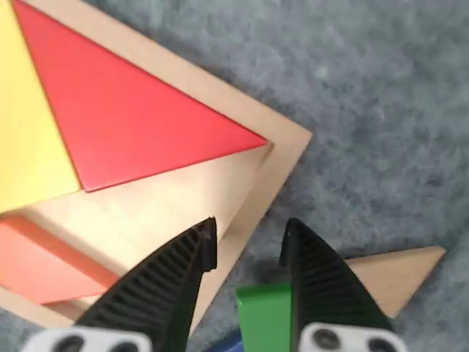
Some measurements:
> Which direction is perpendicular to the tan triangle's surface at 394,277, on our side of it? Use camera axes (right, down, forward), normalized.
(-0.03, 0.29, -0.96)
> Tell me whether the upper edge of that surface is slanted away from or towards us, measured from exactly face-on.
towards us
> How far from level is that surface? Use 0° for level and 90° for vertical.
3°
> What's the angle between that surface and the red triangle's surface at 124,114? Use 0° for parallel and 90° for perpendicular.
2°
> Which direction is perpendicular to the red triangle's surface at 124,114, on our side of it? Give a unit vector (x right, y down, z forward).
(-0.02, 0.25, -0.97)
